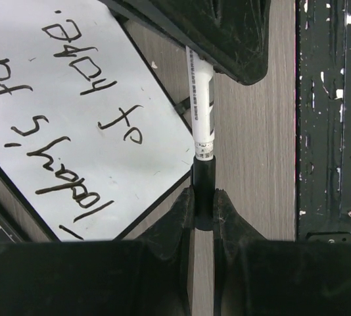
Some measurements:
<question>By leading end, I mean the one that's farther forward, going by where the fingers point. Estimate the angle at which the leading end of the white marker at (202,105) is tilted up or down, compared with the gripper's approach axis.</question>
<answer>72 degrees up</answer>
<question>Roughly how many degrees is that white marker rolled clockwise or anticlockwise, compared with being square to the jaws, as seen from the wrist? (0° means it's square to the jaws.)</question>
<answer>3 degrees anticlockwise</answer>
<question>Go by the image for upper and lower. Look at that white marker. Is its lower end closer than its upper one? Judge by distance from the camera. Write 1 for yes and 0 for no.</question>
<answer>0</answer>
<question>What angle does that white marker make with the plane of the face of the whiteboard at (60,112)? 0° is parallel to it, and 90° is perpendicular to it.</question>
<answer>35 degrees</answer>
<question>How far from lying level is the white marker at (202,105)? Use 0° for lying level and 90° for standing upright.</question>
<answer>20 degrees</answer>
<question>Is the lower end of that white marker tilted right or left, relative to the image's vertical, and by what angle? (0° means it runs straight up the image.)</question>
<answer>3 degrees right</answer>
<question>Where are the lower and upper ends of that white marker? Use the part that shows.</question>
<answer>(205,160) and (198,46)</answer>
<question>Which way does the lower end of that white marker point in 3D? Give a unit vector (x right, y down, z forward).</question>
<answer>[0.10, 0.85, 0.51]</answer>
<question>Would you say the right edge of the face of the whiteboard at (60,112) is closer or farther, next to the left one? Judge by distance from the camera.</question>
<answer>farther</answer>
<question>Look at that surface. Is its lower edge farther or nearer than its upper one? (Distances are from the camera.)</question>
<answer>nearer</answer>
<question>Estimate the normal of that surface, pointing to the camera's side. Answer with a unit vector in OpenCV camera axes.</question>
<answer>[0.56, -0.28, -0.78]</answer>
